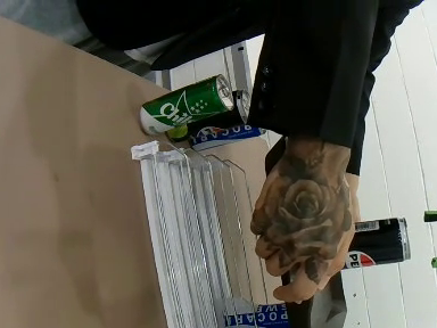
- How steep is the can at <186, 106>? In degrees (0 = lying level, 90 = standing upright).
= 87°
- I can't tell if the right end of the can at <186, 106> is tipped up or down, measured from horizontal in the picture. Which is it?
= Up
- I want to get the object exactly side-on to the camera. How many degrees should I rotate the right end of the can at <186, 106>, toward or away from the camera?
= Turn it 27° away from the camera
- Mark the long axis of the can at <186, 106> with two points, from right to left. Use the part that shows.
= <231, 90> and <141, 123>
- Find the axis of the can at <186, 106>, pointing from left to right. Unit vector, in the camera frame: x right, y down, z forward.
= x=0.88, y=-0.24, z=-0.41
